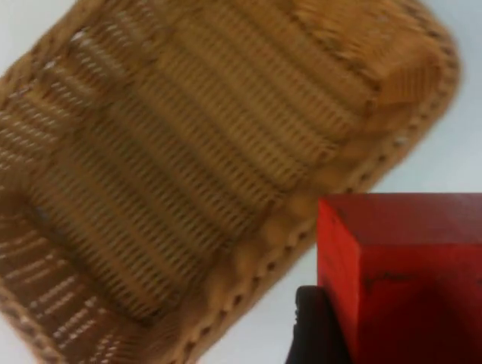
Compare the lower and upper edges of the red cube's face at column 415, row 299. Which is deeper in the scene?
The lower edge.
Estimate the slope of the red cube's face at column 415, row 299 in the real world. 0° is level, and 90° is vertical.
20 degrees.
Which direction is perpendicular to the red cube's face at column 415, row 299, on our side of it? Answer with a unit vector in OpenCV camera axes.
[-0.02, 0.22, -0.98]
